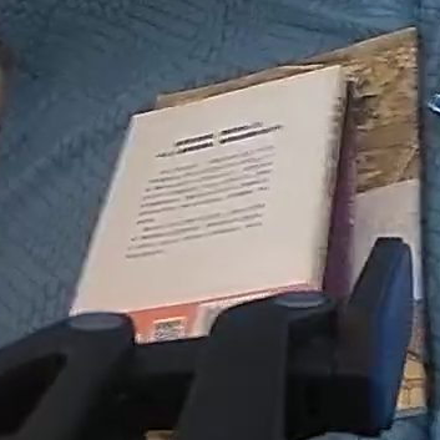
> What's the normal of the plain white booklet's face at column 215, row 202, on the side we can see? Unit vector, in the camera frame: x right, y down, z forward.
[-0.48, -0.62, -0.62]
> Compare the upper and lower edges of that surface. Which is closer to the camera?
lower
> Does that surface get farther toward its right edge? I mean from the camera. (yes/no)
no
